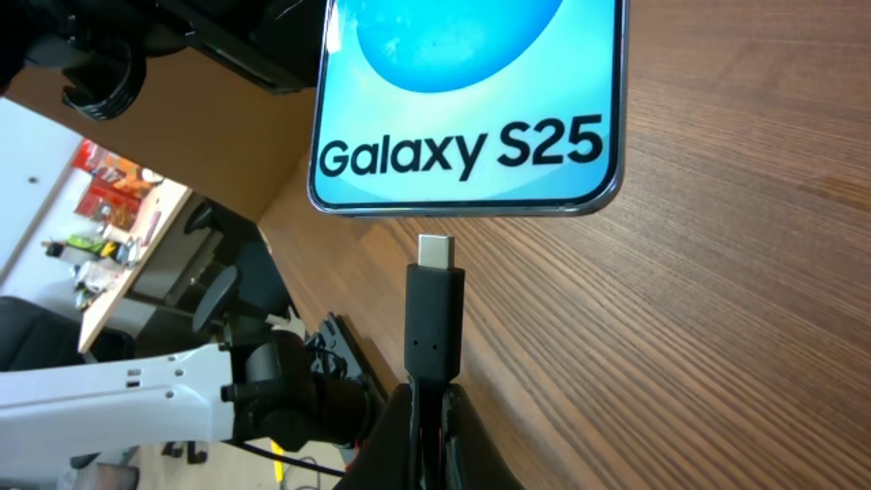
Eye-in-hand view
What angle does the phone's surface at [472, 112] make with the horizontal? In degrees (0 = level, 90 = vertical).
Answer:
24 degrees
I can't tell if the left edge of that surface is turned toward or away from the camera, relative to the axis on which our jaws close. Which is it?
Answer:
away
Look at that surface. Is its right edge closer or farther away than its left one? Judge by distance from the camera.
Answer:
closer
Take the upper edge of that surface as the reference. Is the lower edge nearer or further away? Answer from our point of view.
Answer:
nearer
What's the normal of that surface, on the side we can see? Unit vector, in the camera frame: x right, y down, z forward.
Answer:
x=-0.43, y=-0.10, z=-0.90
